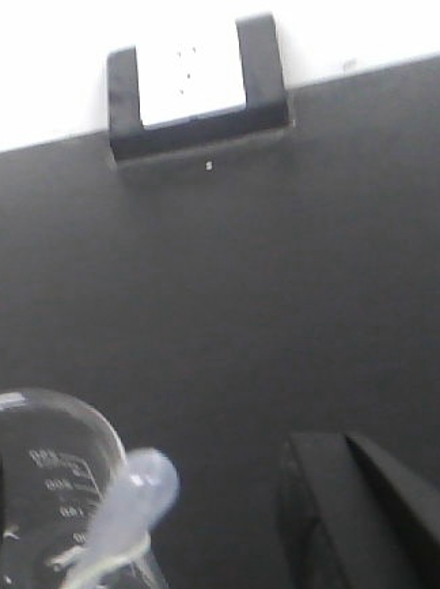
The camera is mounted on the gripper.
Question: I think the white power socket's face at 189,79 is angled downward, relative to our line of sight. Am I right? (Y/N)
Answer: N

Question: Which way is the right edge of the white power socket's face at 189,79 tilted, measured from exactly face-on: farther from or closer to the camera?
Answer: closer

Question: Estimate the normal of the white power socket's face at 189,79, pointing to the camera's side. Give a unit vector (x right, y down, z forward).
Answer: x=-0.18, y=-0.38, z=-0.91

